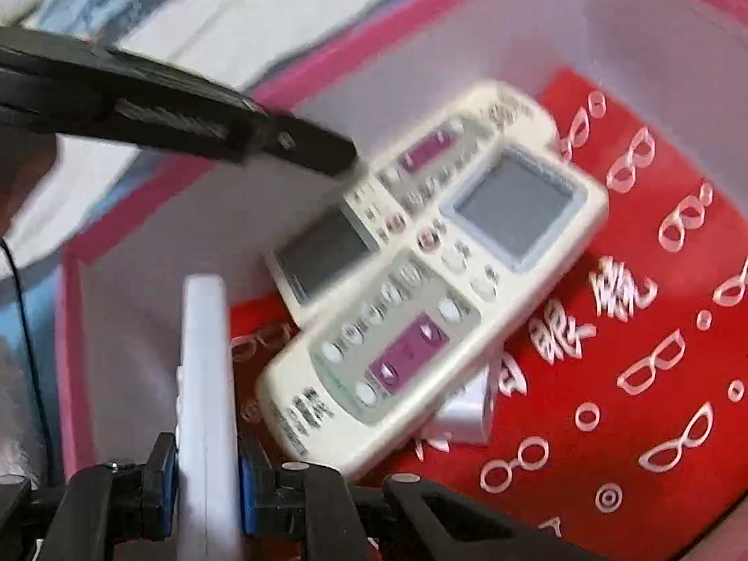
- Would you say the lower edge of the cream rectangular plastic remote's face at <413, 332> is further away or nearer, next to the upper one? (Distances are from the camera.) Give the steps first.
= Normal (right, down, forward): x=-0.42, y=-0.34, z=-0.84
Result: nearer
